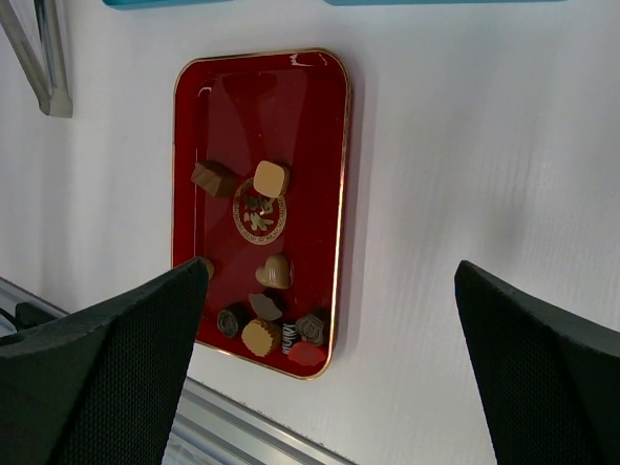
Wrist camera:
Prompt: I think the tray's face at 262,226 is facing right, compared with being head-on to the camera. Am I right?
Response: no

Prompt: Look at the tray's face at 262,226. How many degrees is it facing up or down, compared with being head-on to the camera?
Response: 6° down

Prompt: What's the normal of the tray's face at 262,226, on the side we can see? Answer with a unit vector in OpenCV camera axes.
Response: [-0.53, 0.09, -0.84]

